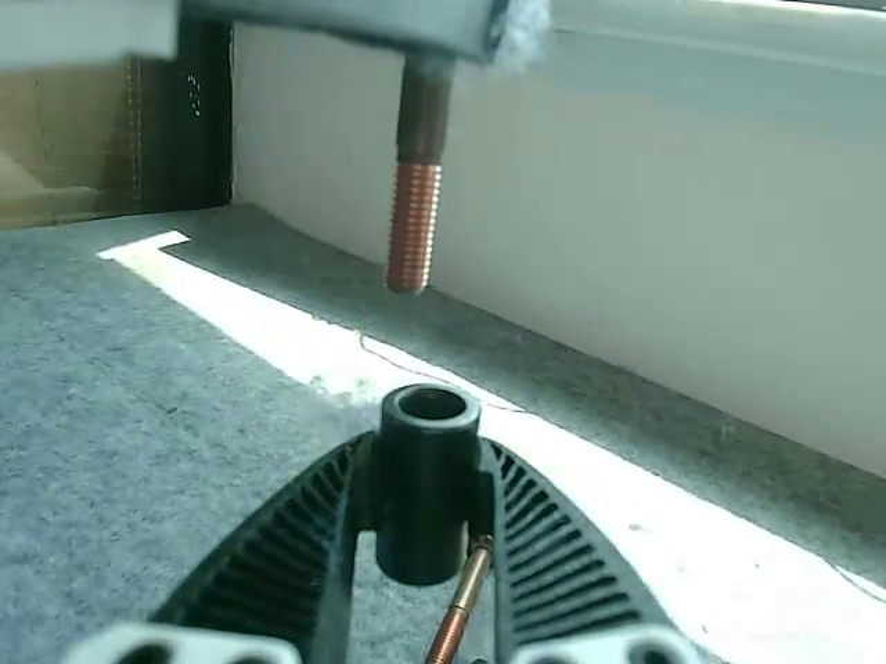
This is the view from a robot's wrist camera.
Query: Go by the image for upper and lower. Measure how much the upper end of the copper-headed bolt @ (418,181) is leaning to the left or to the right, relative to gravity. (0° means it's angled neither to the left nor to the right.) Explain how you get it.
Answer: Ends: upper (433,59); lower (404,292)
Axis, lower to upper (right, down, forward): (0.14, -0.94, -0.31)
Up: (0.14, -0.89, -0.43)
Result: 0°
